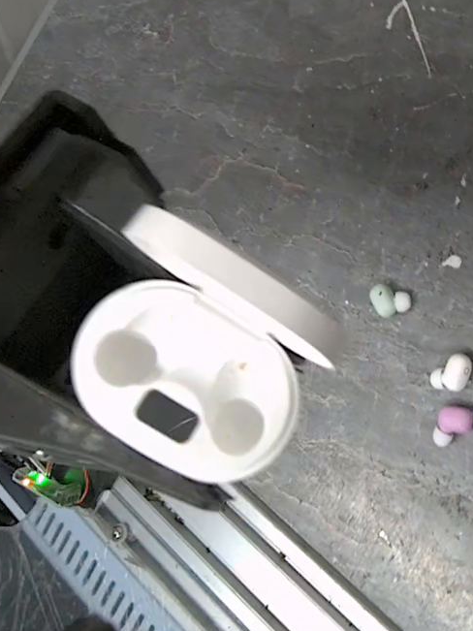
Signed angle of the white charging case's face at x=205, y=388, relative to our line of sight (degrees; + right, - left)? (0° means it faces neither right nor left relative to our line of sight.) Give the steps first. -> Normal (right, down, forward): x=-0.06, y=-0.18, z=-0.98
Result: -6
